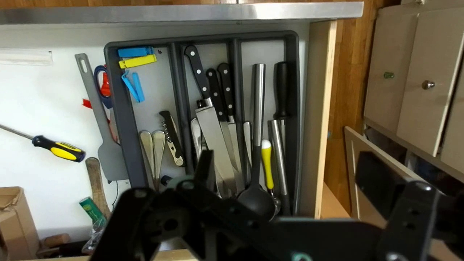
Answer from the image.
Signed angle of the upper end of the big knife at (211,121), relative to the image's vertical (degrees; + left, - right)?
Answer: 15
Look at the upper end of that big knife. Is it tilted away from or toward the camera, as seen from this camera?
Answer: Toward
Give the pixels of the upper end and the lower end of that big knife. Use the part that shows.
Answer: (190,45) and (231,195)
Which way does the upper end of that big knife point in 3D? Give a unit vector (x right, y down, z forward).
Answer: (-0.22, -0.90, -0.37)
